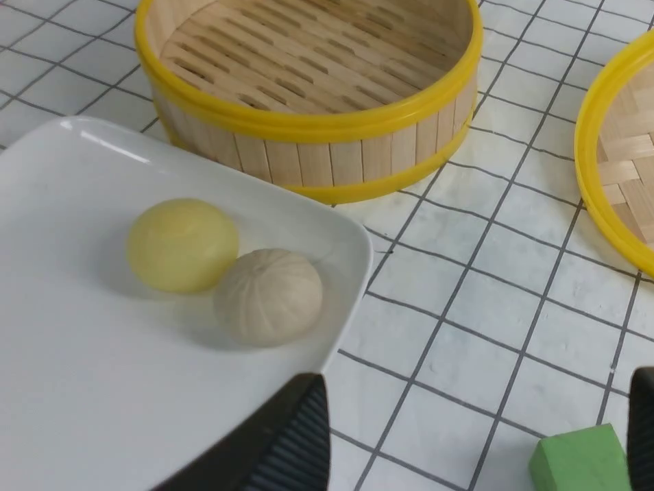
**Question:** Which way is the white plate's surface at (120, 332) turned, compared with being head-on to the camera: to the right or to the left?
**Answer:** left

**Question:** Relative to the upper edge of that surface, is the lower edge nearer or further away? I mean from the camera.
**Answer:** nearer

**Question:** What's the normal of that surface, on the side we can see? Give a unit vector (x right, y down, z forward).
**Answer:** (-0.10, -0.60, -0.79)

